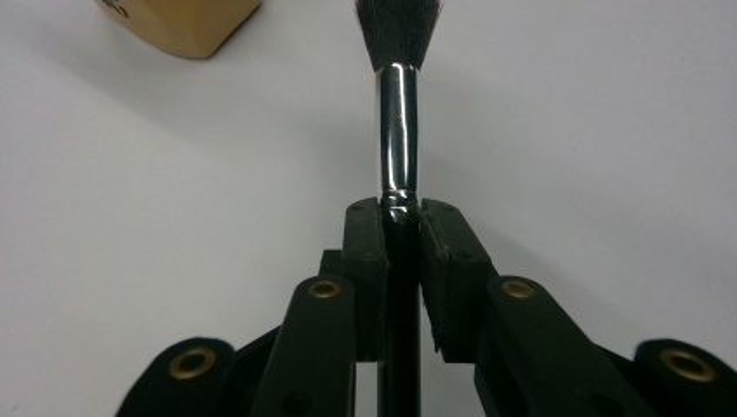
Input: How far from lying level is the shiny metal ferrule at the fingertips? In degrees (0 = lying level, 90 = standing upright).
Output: 15°
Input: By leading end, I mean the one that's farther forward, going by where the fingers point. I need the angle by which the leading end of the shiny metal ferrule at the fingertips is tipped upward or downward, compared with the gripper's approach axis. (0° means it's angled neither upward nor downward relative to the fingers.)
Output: 69° up
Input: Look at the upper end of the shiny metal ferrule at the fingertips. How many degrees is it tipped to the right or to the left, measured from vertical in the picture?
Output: 2° left
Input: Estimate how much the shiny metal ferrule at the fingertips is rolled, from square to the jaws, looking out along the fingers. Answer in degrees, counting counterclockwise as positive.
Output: 2
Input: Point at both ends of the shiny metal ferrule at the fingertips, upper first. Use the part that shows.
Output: (x=395, y=63) and (x=401, y=209)
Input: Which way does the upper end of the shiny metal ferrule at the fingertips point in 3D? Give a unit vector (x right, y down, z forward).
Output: [-0.03, -1.00, 0.06]
